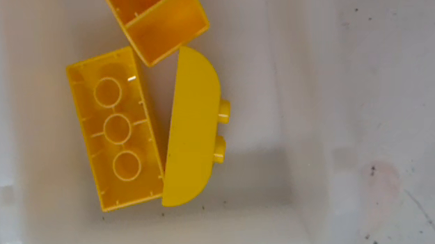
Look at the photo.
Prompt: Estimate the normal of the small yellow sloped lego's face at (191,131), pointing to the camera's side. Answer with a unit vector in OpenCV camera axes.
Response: [0.03, 0.11, -0.99]

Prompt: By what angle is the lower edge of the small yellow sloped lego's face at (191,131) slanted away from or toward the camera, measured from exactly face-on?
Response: 7° away

